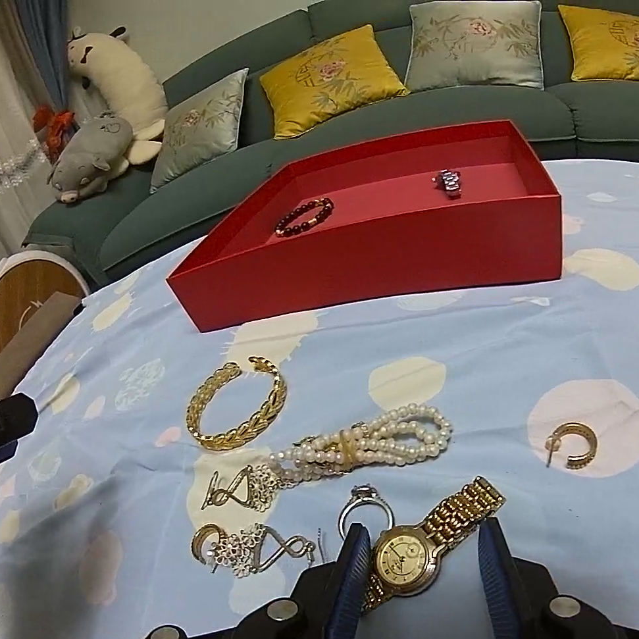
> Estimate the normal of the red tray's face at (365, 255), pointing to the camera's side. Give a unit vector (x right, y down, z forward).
x=-0.25, y=0.63, z=-0.73
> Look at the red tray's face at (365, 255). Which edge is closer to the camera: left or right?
The right edge
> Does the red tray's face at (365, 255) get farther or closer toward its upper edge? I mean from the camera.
Closer
